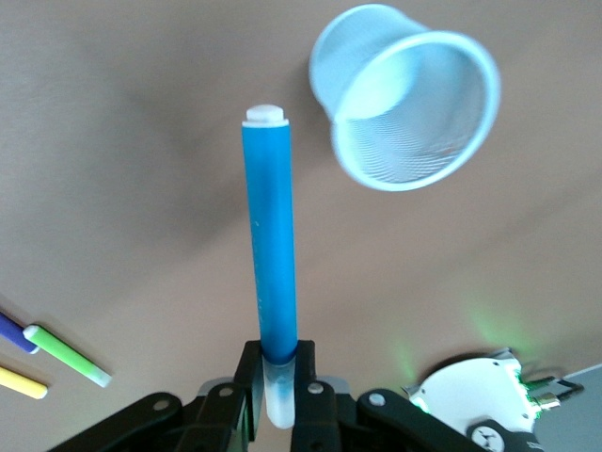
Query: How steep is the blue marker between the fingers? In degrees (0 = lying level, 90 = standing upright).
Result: 16 deg.
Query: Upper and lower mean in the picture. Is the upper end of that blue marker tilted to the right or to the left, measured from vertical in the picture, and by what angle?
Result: 3 deg to the left.
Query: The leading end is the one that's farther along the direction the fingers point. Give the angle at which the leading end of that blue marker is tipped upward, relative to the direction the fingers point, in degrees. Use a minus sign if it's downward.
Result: -73
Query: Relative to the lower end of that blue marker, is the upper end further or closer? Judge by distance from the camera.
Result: Closer.
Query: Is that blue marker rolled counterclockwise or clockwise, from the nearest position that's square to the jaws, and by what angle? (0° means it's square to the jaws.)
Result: 0 deg.
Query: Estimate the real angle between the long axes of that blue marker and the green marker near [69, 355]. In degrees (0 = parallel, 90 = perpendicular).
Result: 25 deg.
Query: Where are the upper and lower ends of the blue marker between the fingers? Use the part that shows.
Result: [267, 105] and [283, 428]
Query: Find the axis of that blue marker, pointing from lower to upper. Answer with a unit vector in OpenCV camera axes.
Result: (-0.02, -0.92, -0.39)
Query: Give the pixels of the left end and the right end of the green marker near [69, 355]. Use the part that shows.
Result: [26, 327] and [109, 382]
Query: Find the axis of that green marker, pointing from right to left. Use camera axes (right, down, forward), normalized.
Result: (-0.29, -0.70, -0.65)
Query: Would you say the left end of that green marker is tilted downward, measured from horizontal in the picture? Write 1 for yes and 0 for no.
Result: 0
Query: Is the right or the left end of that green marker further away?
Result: The right end.
